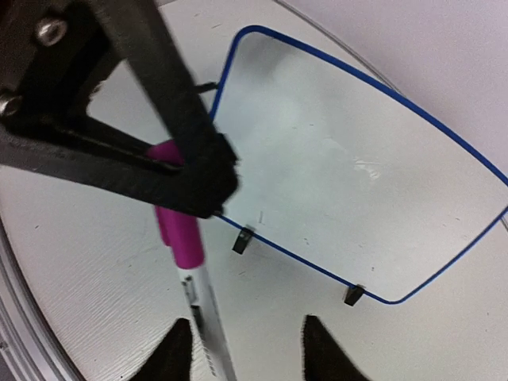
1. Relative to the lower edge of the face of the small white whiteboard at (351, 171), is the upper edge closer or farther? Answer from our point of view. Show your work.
Normal (right, down, forward): (-0.35, 0.55, -0.76)
Result: Closer.
